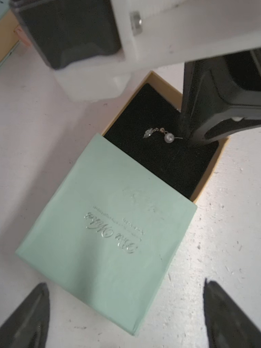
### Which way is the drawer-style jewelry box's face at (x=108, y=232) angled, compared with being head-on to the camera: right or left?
Right.

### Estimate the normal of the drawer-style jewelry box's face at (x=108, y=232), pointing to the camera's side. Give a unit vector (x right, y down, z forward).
[0.29, -0.15, -0.94]

